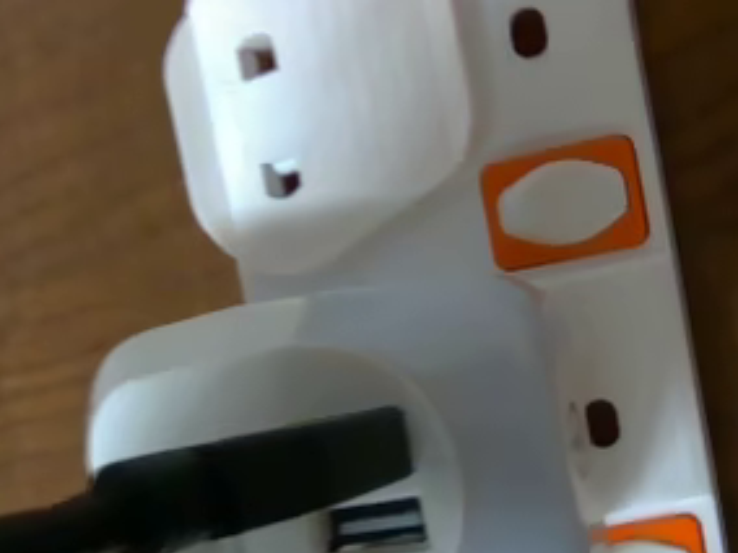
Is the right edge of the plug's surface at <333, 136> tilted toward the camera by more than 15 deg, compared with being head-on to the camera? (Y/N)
Y
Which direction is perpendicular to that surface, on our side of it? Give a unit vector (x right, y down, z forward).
[-0.41, 0.00, -0.91]
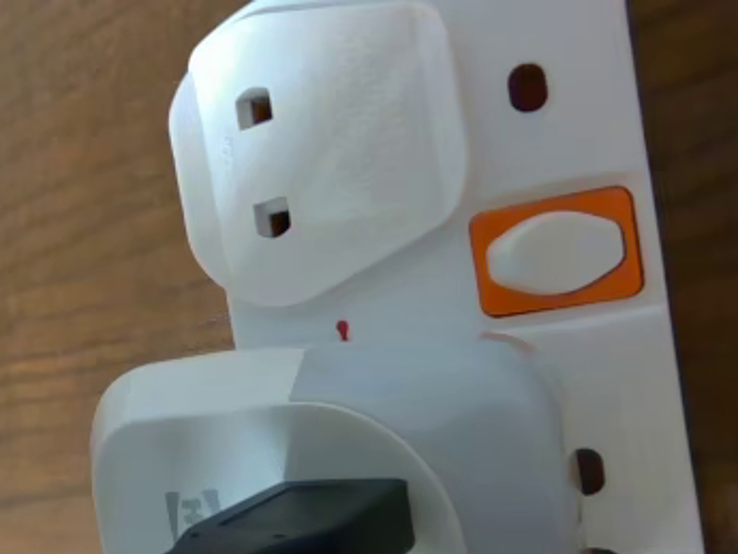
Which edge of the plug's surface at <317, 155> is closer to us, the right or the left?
The right edge
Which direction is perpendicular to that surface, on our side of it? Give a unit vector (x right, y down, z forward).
[-0.30, 0.00, -0.95]
